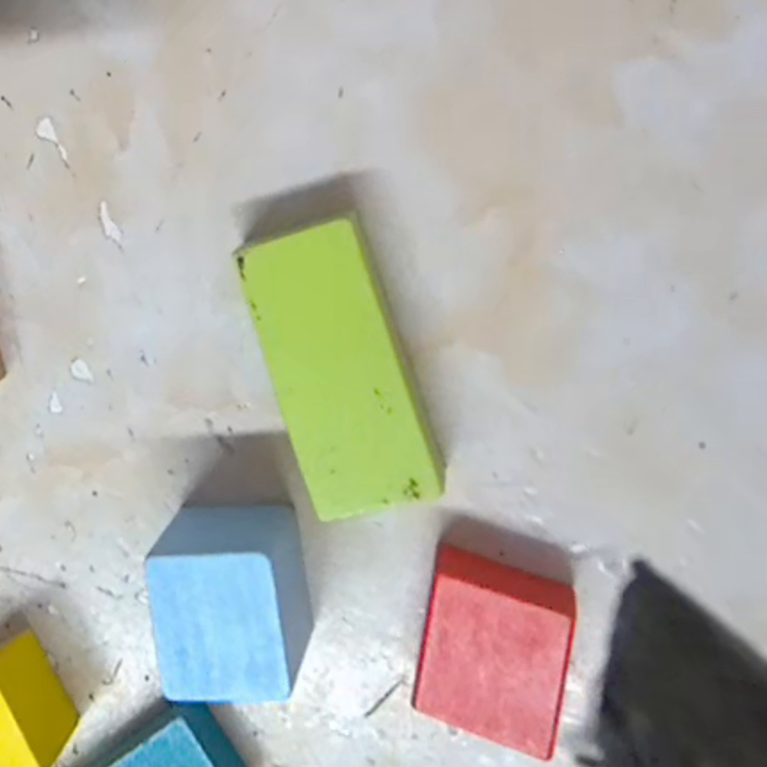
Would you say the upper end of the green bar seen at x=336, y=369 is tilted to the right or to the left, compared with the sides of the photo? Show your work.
Ends: upper x=294, y=231; lower x=380, y=515
Result: to the left
